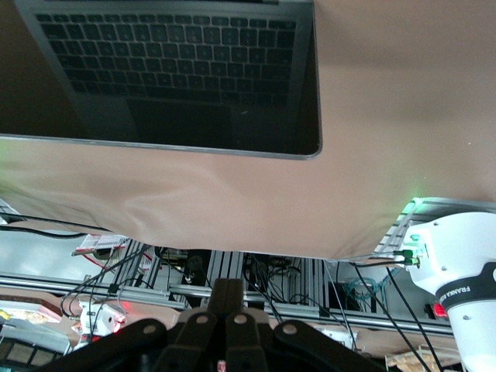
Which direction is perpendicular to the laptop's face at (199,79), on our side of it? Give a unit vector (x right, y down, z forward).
[-0.04, -0.62, -0.78]
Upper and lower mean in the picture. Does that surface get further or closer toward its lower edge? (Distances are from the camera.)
closer
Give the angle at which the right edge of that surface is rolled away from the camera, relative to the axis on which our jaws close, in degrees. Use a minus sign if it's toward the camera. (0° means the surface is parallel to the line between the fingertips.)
-2
